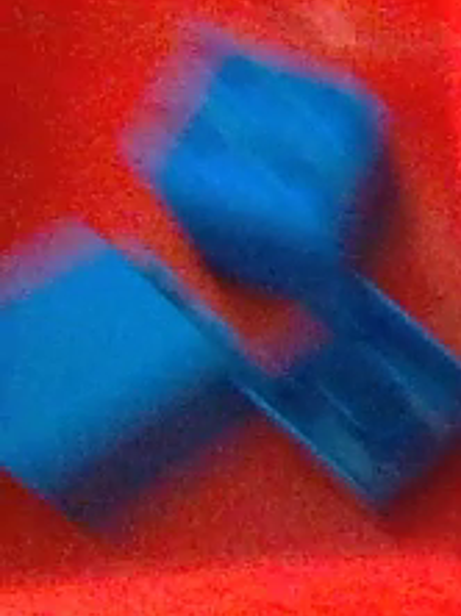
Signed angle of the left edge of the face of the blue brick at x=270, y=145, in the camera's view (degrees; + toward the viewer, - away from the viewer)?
-17

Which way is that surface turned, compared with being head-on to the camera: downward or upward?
Up

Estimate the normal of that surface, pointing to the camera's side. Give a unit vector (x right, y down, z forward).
(-0.30, -0.42, -0.86)

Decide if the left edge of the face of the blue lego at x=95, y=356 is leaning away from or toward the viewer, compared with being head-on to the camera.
Away

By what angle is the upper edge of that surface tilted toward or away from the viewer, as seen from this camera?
Away by 27°

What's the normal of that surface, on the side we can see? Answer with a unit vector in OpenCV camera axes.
(-0.22, -0.48, -0.85)

